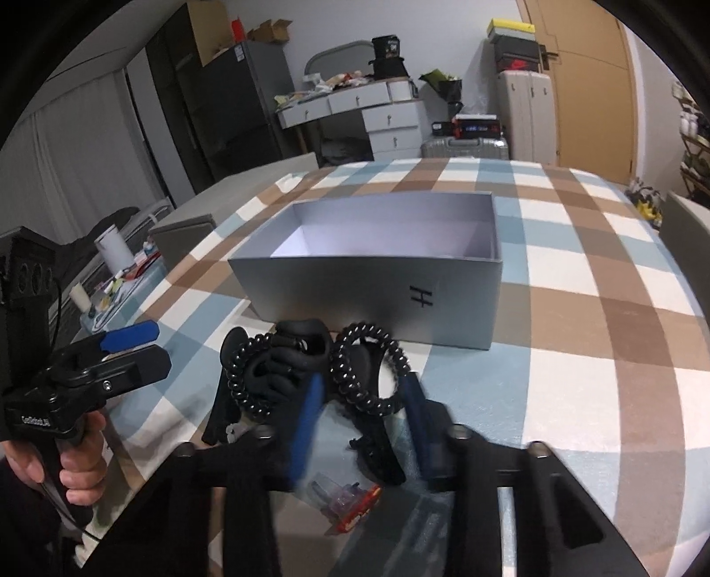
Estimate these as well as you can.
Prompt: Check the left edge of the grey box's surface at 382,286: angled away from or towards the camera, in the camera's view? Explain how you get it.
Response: Normal (right, down, forward): (-0.36, 0.63, -0.69)
Result: away

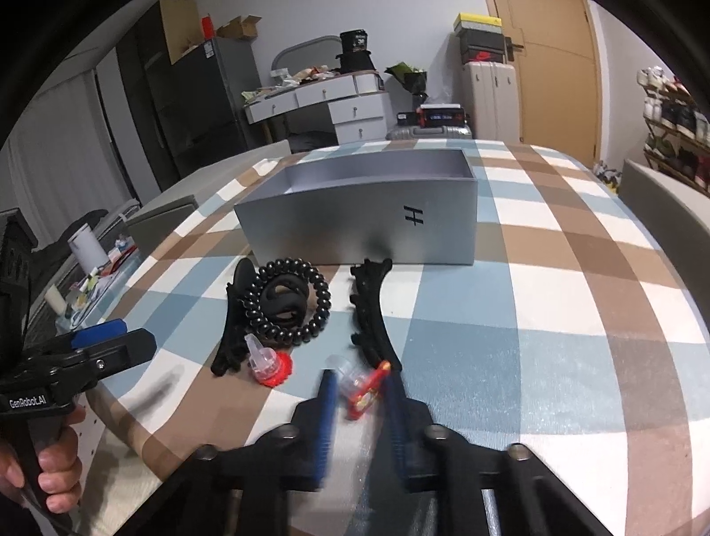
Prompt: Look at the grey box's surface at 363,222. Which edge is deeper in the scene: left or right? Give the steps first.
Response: Normal (right, down, forward): (-0.24, 0.60, -0.76)
Result: left

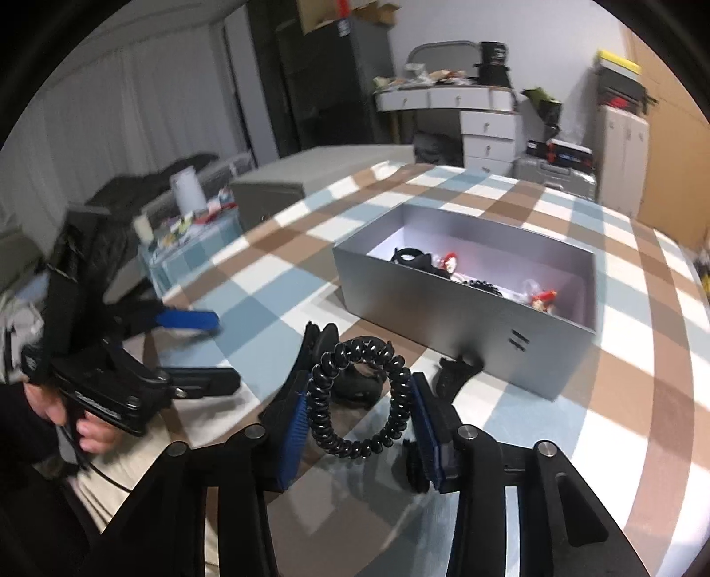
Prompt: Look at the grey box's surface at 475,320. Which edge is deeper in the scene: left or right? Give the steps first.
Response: Normal (right, down, forward): (-0.63, 0.54, -0.55)
Result: left

